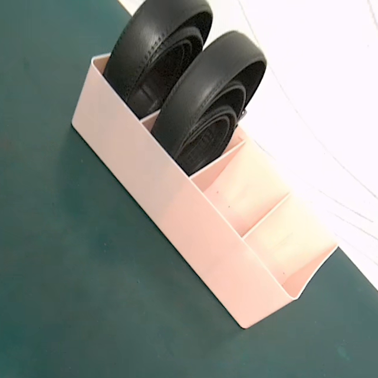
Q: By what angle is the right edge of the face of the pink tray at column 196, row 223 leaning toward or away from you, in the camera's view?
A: 29° toward me
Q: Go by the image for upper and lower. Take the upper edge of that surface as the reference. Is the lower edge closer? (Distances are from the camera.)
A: No
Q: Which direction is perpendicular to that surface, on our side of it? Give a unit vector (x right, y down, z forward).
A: (-0.48, 0.26, -0.84)
